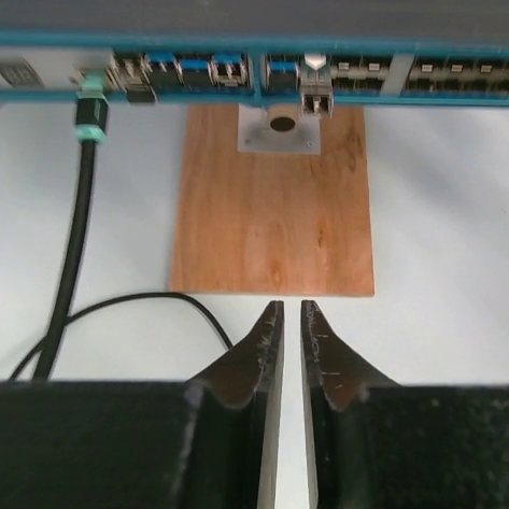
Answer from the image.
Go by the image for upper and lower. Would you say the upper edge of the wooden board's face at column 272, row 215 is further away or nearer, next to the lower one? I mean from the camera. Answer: further away
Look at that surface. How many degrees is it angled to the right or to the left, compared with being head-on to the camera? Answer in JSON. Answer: {"direction": "right", "degrees": 3}
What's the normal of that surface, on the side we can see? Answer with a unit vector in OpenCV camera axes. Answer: x=0.00, y=-0.31, z=-0.95
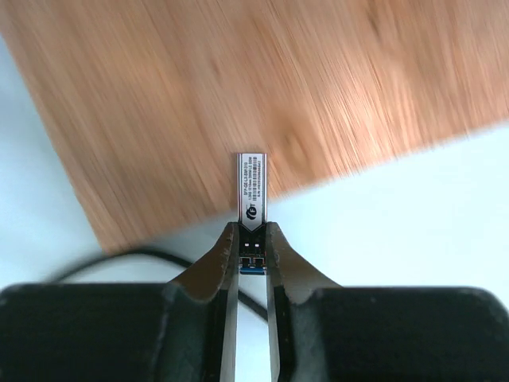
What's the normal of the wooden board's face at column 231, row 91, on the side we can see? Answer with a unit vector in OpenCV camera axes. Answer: x=-0.07, y=0.23, z=-0.97
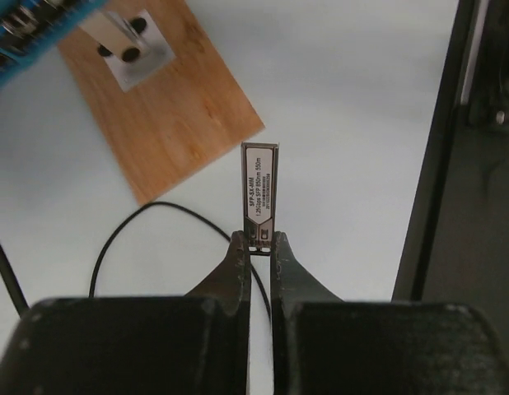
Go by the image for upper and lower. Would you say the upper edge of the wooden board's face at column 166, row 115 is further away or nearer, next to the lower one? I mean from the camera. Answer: further away
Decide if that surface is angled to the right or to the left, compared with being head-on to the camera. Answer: left
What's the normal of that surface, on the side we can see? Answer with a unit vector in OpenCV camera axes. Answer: x=-0.17, y=-0.11, z=-0.98
